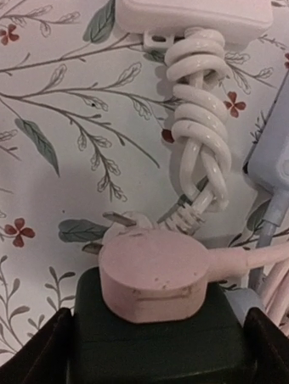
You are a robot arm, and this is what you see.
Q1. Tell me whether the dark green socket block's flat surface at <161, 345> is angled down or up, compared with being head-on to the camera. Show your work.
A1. Normal (right, down, forward): (0.04, -0.84, -0.54)
Result: Up.

